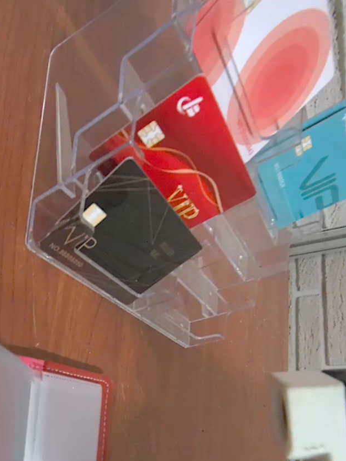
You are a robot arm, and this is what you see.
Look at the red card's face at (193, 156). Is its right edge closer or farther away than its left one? farther away
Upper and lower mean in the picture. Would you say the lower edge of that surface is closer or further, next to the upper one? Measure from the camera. further
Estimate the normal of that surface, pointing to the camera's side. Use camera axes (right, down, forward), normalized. (0.25, 0.78, -0.57)
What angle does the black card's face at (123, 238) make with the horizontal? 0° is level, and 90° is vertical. 61 degrees
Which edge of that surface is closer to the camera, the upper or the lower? upper
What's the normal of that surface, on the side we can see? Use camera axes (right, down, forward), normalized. (0.44, 0.68, -0.59)
